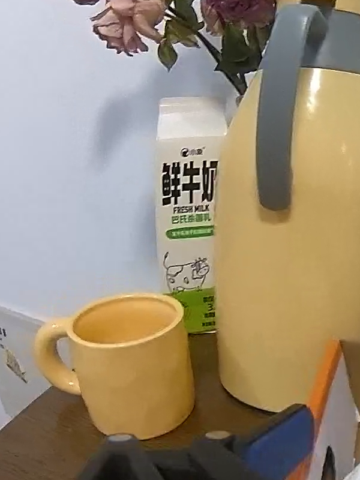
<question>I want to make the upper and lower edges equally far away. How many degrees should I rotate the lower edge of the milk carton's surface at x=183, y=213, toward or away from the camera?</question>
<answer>Turn it toward the camera by 10°.</answer>
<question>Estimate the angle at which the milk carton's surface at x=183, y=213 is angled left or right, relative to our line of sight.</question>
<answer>Left by 1°.</answer>
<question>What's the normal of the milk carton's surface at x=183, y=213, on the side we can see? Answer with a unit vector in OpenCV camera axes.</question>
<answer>(-0.01, 0.22, -0.97)</answer>
